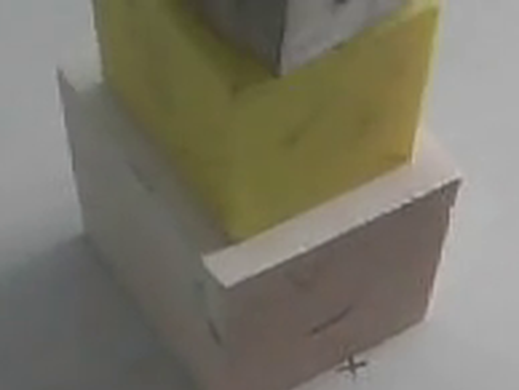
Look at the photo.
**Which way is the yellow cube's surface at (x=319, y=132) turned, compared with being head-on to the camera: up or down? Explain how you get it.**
Normal (right, down, forward): (0.53, 0.70, -0.48)
Result: Down.

